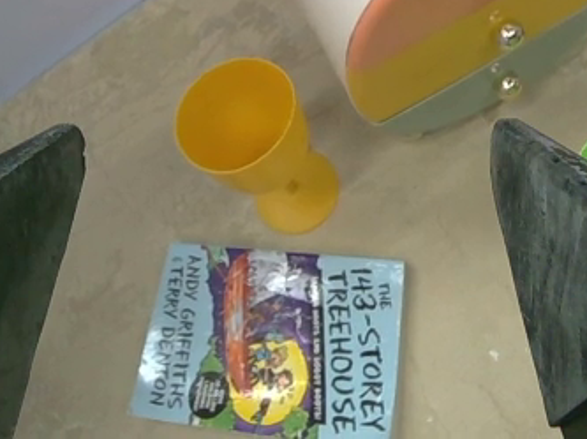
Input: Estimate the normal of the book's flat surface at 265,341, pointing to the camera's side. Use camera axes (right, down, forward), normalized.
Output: [-0.25, -0.31, -0.92]
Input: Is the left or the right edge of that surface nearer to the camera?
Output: The right edge
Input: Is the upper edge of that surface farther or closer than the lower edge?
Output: Farther
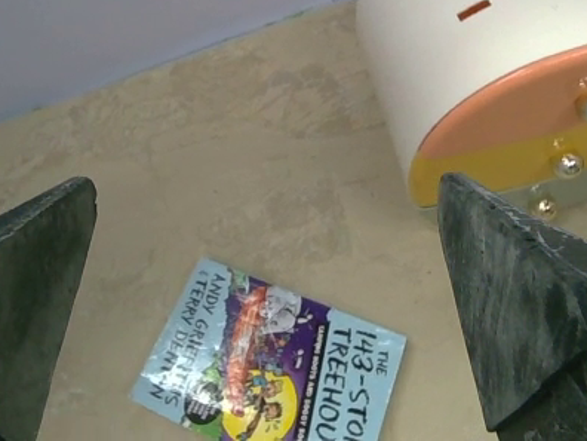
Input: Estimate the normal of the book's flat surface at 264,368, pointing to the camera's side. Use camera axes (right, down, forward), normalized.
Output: [-0.10, -0.41, -0.91]
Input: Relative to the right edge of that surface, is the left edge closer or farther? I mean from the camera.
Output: Farther
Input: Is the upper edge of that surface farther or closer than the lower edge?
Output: Farther
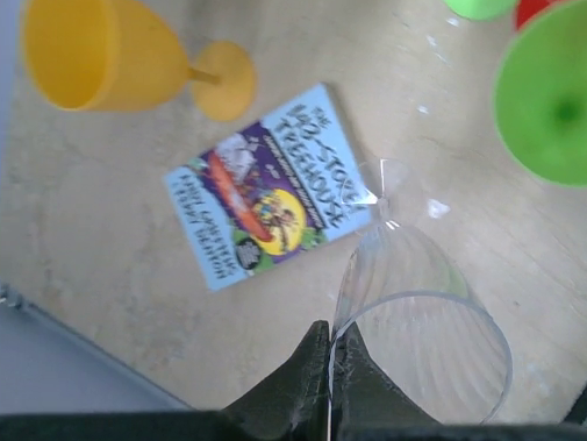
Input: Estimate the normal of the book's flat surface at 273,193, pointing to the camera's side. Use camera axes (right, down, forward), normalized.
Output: [-0.48, 0.08, -0.87]
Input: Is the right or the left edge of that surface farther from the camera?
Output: The left edge
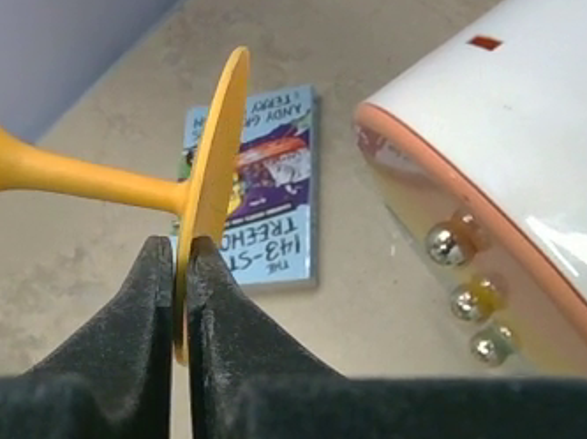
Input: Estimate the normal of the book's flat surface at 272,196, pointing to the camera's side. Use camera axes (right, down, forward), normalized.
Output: [-0.31, -0.44, -0.84]
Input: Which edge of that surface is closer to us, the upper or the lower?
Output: The lower edge
